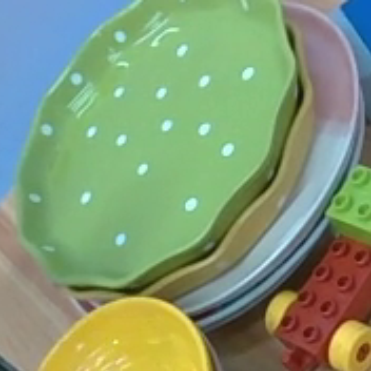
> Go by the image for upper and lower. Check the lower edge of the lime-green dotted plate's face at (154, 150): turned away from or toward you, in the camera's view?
toward
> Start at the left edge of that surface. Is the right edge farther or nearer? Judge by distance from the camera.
nearer
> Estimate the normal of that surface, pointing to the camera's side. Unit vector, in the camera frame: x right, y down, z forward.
(-0.58, -0.51, -0.64)
